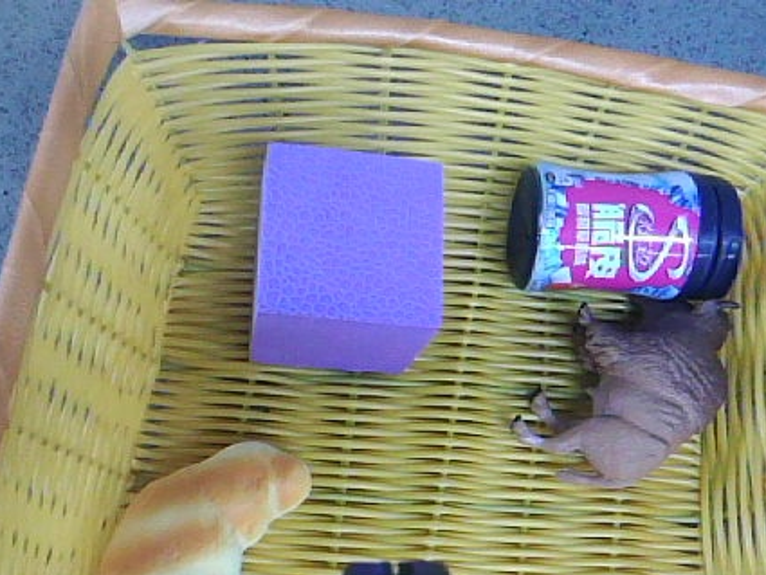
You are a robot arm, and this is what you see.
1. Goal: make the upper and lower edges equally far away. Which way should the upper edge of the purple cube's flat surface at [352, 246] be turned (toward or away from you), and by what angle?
Turn it toward me by 25°.
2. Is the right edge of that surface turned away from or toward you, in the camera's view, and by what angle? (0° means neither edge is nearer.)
Away by 9°.
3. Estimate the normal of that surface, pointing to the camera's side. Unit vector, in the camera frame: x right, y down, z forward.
x=0.17, y=-0.38, z=-0.91
